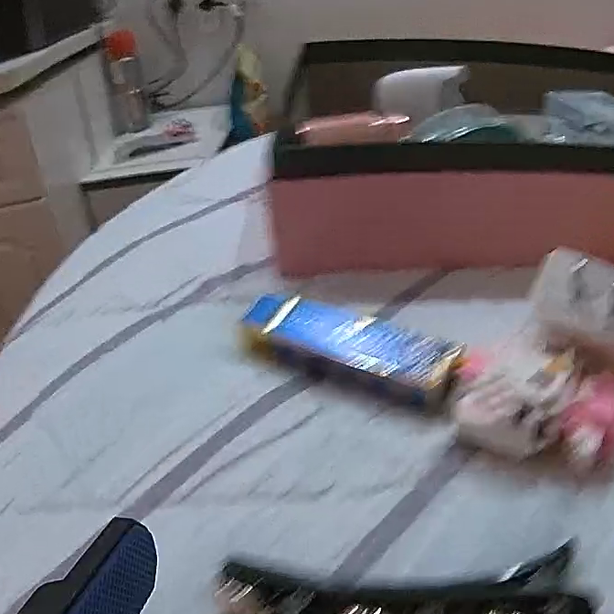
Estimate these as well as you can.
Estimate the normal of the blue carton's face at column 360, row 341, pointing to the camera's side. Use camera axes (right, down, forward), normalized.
[-0.19, -0.71, -0.68]
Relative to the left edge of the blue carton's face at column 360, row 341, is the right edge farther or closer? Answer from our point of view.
Closer
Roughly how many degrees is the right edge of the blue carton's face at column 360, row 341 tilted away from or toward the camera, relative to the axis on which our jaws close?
Toward by 6°
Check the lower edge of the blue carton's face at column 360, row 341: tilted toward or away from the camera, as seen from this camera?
Toward
